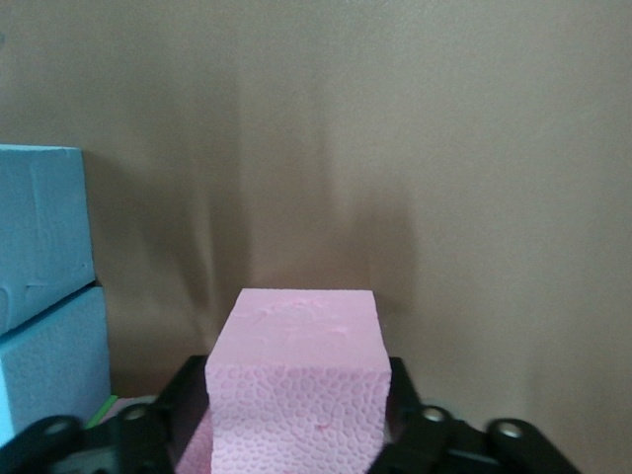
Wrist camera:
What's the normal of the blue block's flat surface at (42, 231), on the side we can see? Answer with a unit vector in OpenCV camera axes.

(1.00, 0.04, -0.05)

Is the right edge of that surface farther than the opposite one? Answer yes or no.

Yes.

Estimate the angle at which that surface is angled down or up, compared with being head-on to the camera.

3° down.

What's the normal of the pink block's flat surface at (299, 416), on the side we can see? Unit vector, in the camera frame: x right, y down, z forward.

(0.00, 0.26, -0.97)

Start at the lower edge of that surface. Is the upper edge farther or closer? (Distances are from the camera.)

Closer.

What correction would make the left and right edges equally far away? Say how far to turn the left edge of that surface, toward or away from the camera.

Turn it 2° toward the camera.

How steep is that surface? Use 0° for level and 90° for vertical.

2°.

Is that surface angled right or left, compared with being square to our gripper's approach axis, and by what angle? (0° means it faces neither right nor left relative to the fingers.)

0°.

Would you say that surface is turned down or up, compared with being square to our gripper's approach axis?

Down.

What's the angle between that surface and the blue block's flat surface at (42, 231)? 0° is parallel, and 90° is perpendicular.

86°.

